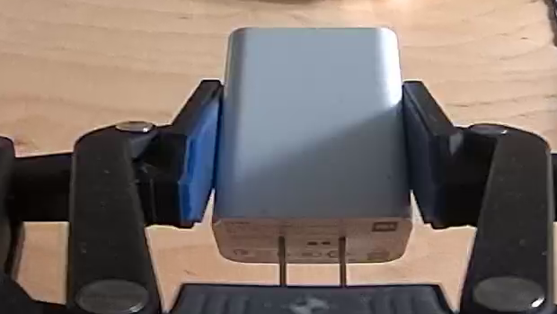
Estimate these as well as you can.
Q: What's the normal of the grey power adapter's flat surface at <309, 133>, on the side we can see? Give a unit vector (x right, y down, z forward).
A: (-0.05, -0.51, -0.86)
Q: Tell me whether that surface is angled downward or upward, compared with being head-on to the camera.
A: up
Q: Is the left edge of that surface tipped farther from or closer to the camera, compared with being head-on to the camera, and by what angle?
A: 1 deg farther
